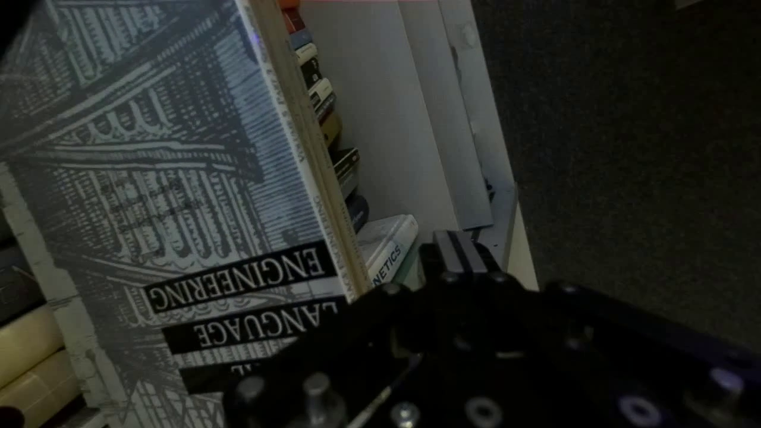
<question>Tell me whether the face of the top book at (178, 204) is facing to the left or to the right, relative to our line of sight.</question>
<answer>Left.</answer>
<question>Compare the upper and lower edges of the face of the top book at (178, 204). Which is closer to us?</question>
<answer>Upper.</answer>
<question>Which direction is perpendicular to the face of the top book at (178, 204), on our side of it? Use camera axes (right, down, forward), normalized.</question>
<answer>x=-0.35, y=0.27, z=-0.90</answer>
